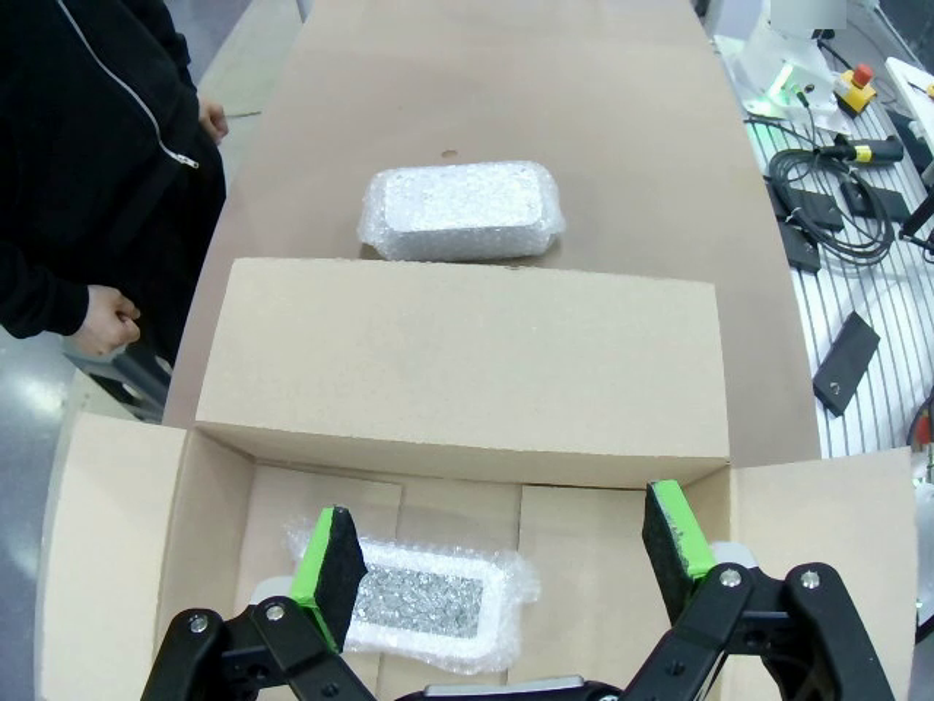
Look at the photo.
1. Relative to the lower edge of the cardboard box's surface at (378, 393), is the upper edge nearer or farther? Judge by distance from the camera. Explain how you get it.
Normal (right, down, forward): (-0.03, -0.37, -0.93)
Result: farther
